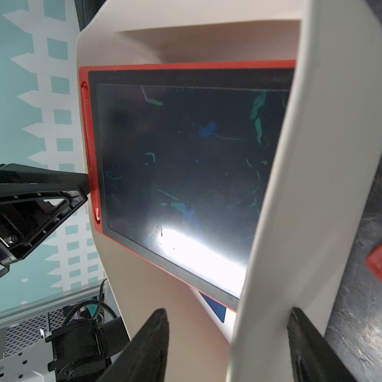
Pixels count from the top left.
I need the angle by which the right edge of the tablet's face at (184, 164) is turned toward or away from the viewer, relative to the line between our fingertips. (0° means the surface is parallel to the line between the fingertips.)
Toward the viewer by 34 degrees.

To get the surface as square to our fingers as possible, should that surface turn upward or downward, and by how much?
Turn it downward by 15 degrees.

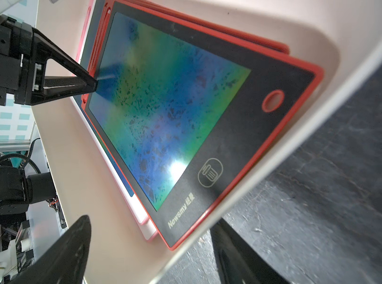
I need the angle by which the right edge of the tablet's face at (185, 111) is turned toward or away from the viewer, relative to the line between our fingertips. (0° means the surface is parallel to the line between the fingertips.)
Toward the viewer by 46 degrees.

